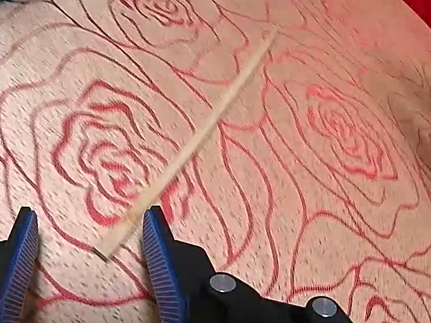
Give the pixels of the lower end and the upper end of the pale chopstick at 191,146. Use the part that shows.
98,255 and 275,30

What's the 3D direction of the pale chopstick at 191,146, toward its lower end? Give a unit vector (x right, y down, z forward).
[-0.48, 0.66, -0.58]

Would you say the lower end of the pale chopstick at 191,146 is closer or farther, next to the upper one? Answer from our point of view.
Closer.

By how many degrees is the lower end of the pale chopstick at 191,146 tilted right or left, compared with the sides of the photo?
38 deg left.

